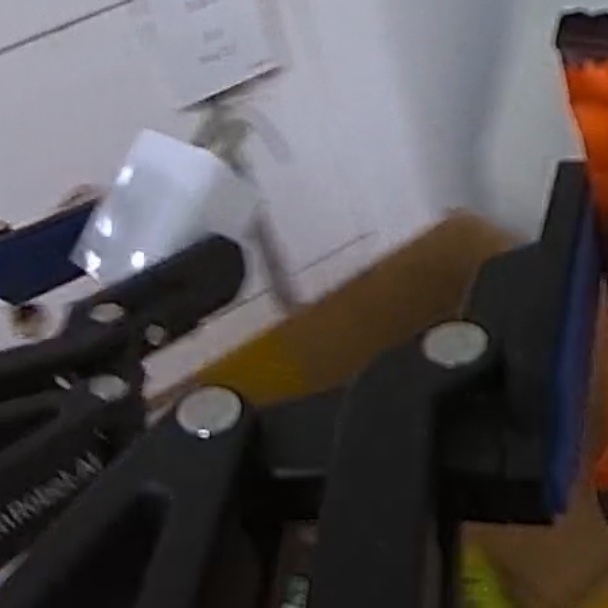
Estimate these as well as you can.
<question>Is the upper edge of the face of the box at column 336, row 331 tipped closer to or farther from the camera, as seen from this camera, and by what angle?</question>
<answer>closer to the camera by 24 degrees</answer>
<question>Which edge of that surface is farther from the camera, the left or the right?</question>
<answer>the right edge</answer>
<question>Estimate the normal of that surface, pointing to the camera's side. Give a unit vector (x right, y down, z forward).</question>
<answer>[0.32, 0.37, -0.88]</answer>
